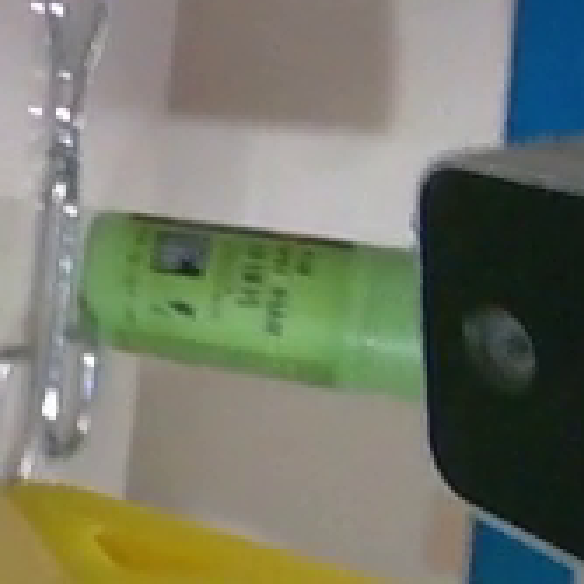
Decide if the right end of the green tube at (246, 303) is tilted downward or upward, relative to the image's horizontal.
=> down
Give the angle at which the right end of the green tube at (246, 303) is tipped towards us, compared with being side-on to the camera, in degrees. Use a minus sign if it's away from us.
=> 8
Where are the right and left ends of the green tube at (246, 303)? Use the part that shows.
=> (429, 330) and (80, 278)
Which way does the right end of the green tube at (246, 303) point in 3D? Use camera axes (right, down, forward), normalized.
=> x=0.99, y=0.11, z=-0.11
